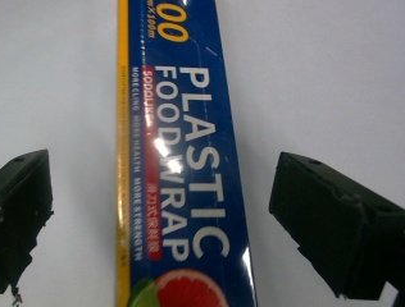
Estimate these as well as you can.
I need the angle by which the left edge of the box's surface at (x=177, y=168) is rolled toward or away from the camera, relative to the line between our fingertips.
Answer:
1 degree toward
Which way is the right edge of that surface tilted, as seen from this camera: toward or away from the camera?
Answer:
away
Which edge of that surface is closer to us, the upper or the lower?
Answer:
lower
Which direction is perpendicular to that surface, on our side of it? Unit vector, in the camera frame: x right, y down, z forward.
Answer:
(0.25, -0.32, -0.91)
